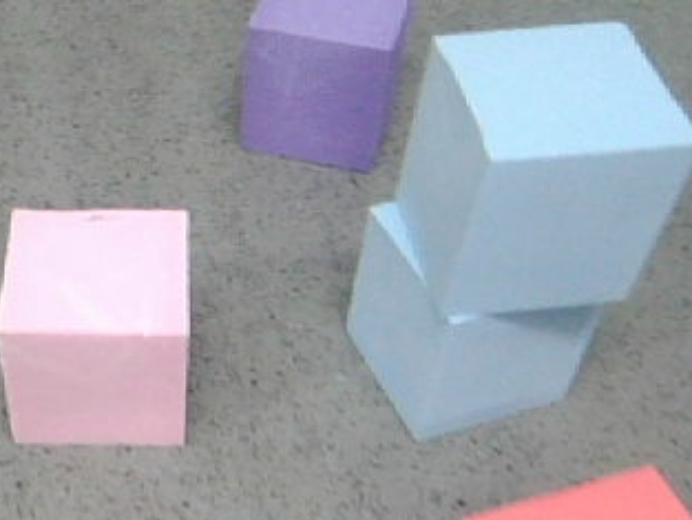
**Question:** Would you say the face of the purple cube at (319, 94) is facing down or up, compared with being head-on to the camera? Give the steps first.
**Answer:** Normal (right, down, forward): (-0.22, 0.64, -0.73)
Result: down

